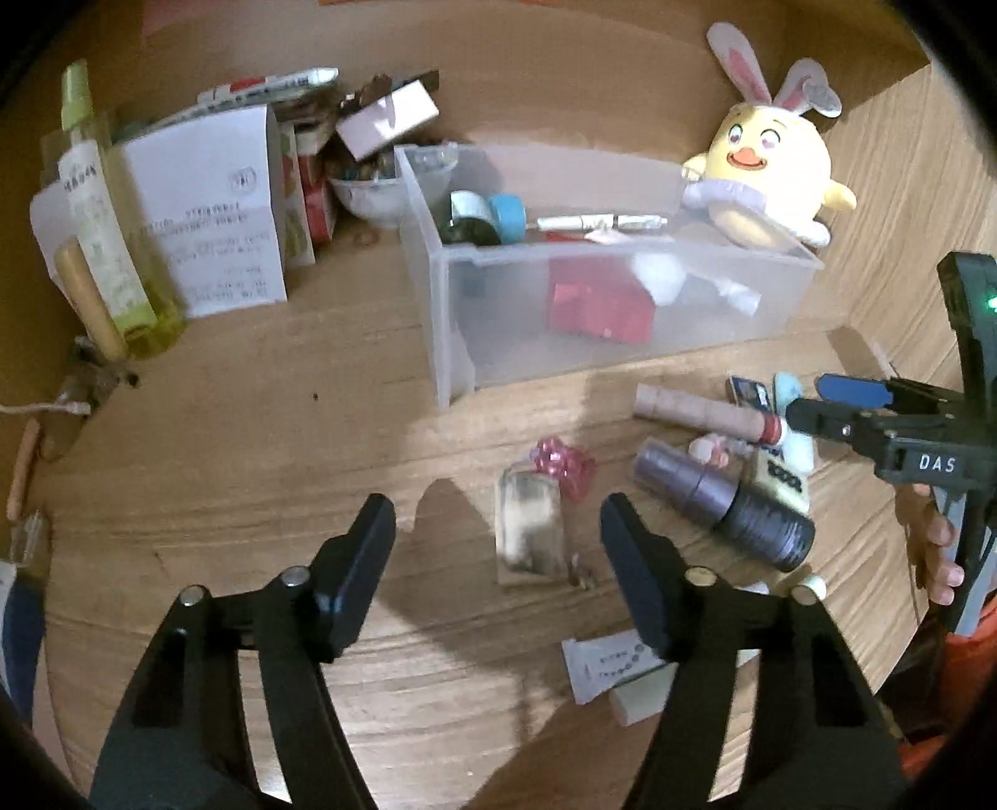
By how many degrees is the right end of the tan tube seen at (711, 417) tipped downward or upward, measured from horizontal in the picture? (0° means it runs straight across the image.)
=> Down by 14 degrees.
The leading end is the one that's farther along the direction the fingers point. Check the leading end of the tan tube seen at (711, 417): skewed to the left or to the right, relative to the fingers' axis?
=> Left.
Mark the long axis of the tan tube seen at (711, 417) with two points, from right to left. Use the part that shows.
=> (786, 436) and (634, 398)
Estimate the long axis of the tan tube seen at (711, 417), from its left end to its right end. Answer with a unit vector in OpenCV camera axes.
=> (0.94, 0.23, -0.26)
